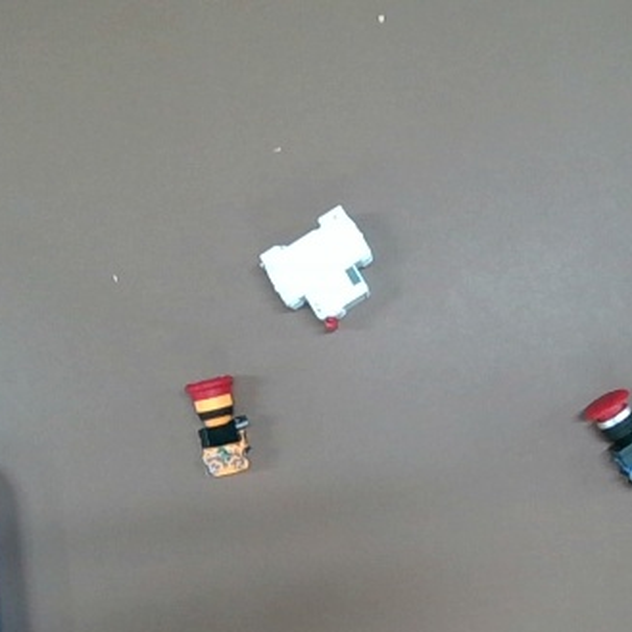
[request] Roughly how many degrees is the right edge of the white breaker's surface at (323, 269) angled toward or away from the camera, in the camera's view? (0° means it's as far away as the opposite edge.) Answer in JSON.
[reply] {"direction": "toward", "degrees": 6}
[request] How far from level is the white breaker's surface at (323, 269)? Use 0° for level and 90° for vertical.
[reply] 0 degrees
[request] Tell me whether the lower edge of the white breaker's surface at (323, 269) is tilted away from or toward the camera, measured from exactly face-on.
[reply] Toward
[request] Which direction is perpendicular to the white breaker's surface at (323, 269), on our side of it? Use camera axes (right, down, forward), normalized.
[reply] [-0.12, -0.08, -0.99]
